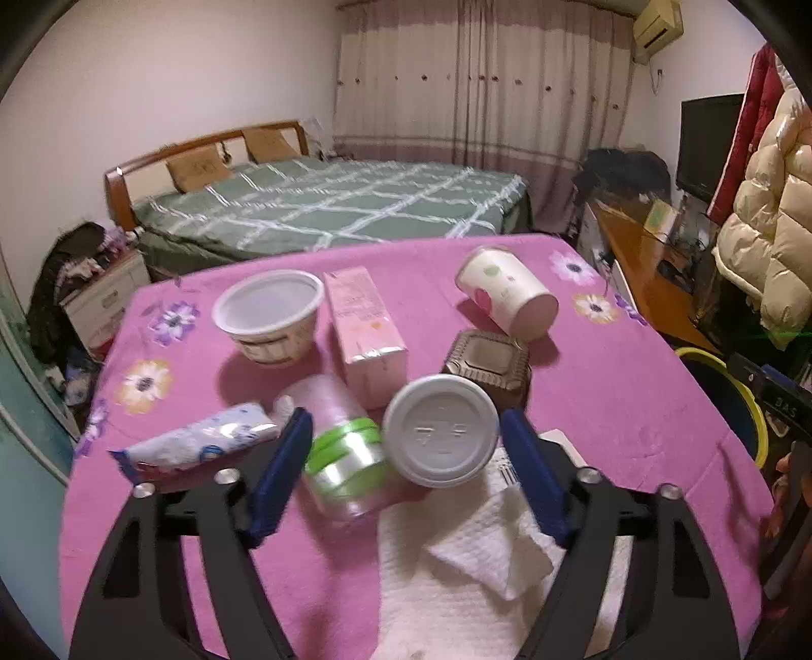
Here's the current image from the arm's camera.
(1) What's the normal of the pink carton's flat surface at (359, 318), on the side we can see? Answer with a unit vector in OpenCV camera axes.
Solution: [0.01, -0.78, -0.62]
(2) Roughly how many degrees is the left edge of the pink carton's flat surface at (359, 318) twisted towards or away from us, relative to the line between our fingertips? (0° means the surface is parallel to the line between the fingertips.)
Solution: away from us by 1 degree
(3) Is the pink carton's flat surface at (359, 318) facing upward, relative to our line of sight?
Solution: yep
